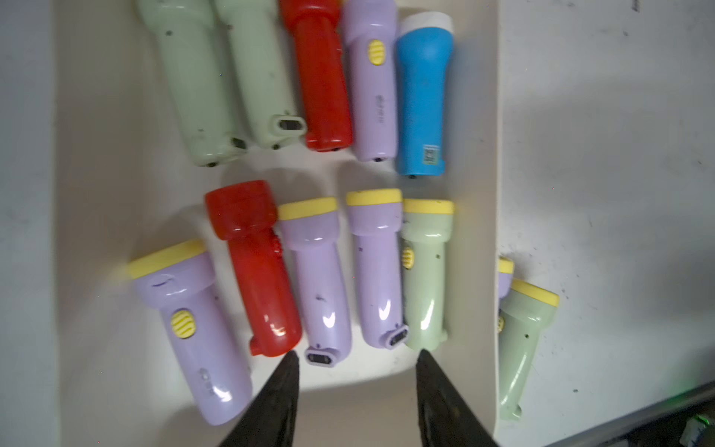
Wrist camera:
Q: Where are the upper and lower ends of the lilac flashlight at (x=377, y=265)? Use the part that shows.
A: (x=376, y=189) and (x=379, y=349)
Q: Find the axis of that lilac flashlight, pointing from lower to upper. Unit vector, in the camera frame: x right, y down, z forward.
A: x=-0.03, y=-0.99, z=-0.12
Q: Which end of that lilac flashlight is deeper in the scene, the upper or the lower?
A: the lower end
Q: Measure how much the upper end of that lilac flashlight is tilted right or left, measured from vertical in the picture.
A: 1 deg left
